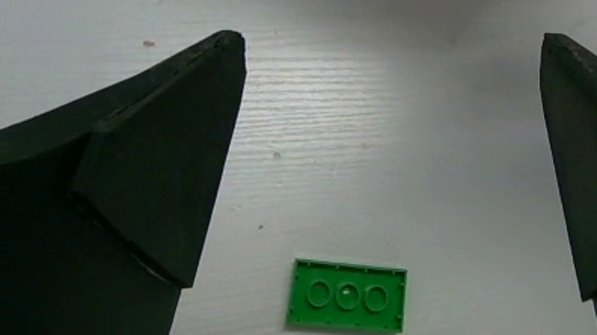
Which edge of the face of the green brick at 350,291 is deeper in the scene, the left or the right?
Right
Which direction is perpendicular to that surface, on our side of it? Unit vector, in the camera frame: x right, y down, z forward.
(0.09, -0.23, -0.97)
